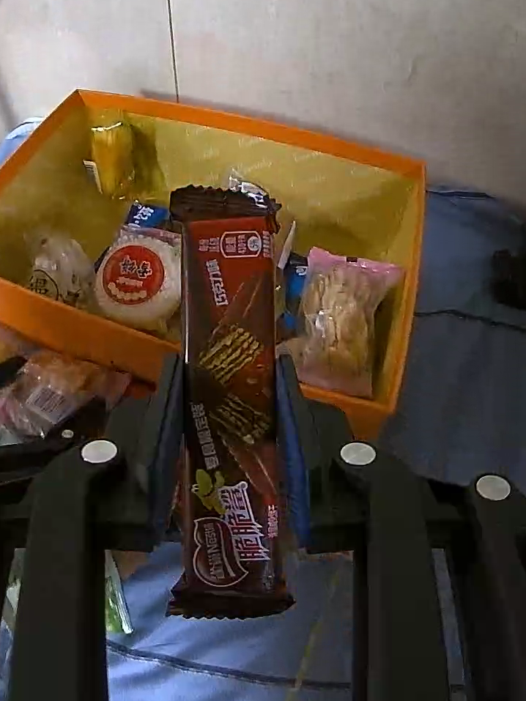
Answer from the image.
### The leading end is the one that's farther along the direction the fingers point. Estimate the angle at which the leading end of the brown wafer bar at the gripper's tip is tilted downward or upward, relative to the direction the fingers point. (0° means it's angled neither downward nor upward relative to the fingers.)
55 degrees upward

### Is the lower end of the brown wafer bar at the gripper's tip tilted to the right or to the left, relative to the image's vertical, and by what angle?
0 degrees

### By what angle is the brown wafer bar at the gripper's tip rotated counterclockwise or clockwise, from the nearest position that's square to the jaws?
0 degrees

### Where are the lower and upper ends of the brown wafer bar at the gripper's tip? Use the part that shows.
column 227, row 618 and column 230, row 186

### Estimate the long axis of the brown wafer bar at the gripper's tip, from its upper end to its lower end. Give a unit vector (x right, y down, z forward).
(0.01, 0.99, -0.13)

